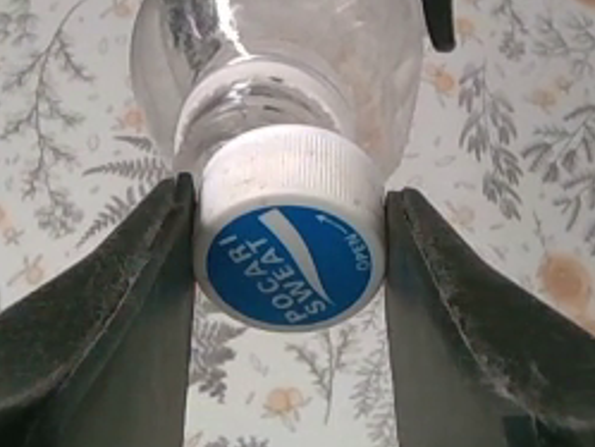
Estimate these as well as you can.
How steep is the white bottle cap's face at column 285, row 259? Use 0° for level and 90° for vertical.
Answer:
65°
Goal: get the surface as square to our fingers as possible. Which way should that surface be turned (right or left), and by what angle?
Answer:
0°
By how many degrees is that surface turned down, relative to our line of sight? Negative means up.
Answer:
42
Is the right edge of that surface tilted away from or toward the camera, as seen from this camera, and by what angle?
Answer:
1° toward the camera
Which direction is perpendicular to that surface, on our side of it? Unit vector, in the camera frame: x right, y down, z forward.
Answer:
[-0.01, 0.63, -0.77]
